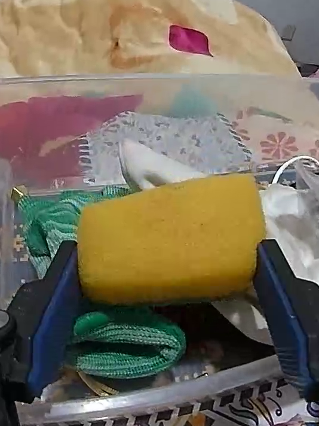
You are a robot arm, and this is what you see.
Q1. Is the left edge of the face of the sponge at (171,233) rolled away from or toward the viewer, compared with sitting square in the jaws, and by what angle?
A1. 3 degrees toward the viewer.

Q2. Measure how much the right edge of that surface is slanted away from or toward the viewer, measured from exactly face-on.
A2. 4 degrees away from the viewer.

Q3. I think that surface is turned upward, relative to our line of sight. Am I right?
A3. Yes.

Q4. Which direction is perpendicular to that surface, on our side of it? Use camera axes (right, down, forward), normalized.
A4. (0.04, -0.36, -0.93)

